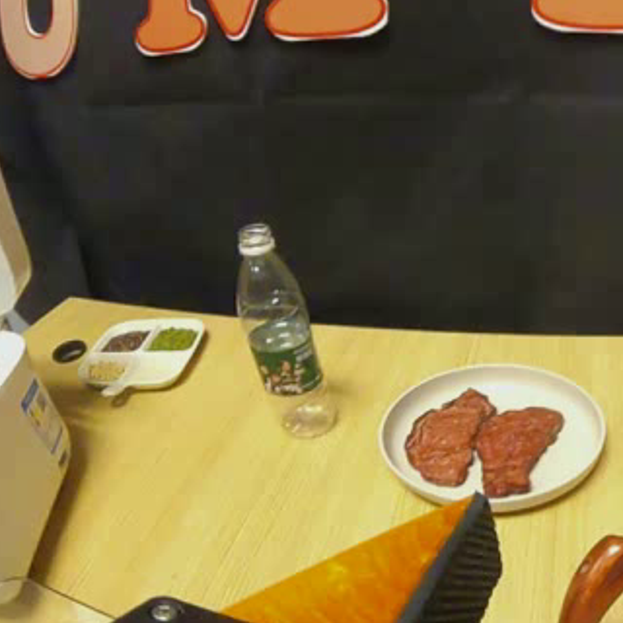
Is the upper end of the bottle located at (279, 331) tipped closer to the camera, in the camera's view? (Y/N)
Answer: Y
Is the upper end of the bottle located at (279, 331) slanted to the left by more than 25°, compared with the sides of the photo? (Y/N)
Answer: N
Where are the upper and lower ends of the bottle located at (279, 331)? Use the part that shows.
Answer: (251, 224) and (316, 436)
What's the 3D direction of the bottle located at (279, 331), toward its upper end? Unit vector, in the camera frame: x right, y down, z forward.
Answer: [-0.21, -0.91, -0.35]
